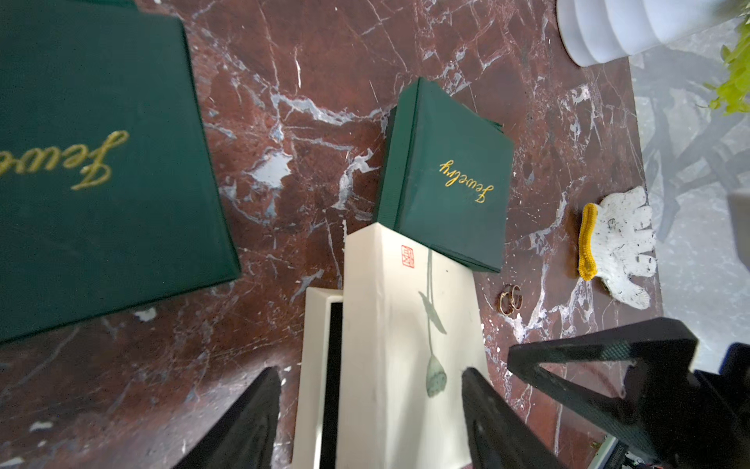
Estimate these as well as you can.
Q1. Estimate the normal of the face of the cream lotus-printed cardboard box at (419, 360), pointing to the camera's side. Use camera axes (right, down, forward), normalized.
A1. (0.72, -0.25, -0.65)

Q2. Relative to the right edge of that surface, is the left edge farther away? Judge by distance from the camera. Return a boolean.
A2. false

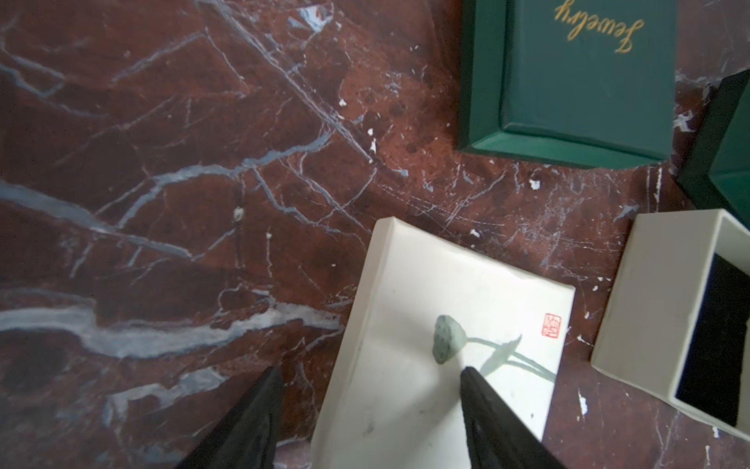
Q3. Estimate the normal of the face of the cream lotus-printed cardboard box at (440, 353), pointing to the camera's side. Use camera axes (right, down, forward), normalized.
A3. (0.26, -0.01, -0.97)

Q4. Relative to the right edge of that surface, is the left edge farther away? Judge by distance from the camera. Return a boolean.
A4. false

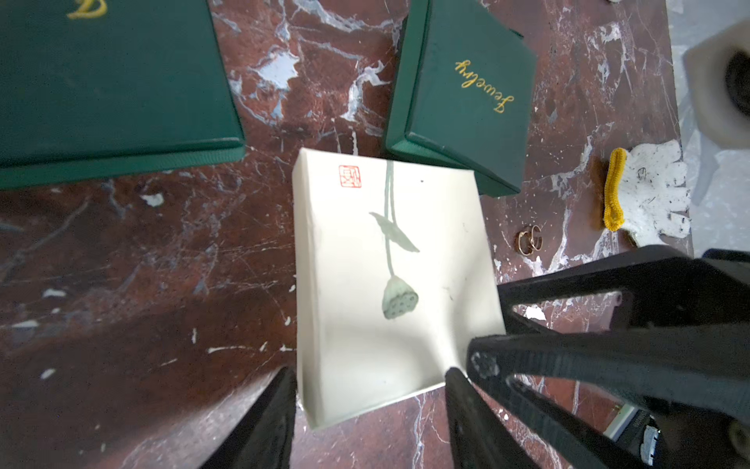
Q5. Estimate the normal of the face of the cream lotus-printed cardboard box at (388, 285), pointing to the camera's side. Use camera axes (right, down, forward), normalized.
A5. (0.43, -0.21, -0.88)

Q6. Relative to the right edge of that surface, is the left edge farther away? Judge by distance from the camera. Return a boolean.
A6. false

